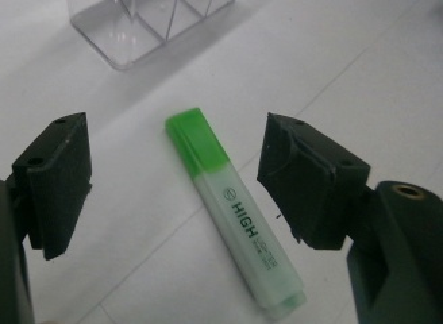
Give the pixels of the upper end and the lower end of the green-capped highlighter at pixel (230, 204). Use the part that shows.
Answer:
(179, 112) and (289, 314)
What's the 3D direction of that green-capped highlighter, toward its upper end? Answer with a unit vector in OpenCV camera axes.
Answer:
x=-0.47, y=-0.86, z=0.20
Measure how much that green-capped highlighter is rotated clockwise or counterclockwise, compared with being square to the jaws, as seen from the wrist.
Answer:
30° counterclockwise
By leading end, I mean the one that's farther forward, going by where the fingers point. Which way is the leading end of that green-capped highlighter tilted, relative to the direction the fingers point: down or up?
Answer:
up
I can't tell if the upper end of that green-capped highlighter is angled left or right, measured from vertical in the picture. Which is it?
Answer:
left
